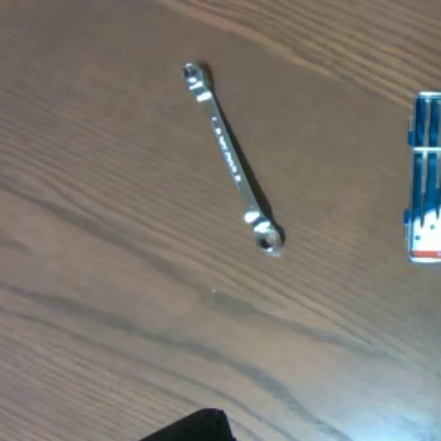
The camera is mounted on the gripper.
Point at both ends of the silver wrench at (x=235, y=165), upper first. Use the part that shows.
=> (x=191, y=62) and (x=274, y=256)
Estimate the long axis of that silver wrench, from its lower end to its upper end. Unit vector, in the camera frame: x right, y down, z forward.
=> [-0.31, -0.86, 0.40]
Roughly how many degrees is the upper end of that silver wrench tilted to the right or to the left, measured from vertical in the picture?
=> left by 23°
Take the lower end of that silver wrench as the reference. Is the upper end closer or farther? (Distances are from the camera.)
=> farther
